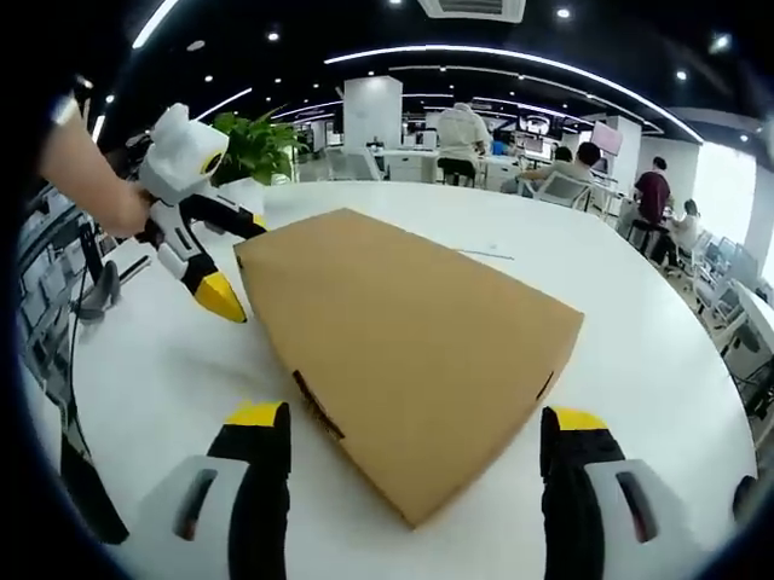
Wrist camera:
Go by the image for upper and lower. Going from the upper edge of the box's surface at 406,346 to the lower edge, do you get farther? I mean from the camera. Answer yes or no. no
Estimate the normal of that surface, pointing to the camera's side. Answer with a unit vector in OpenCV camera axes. x=-0.06, y=-0.83, z=-0.55
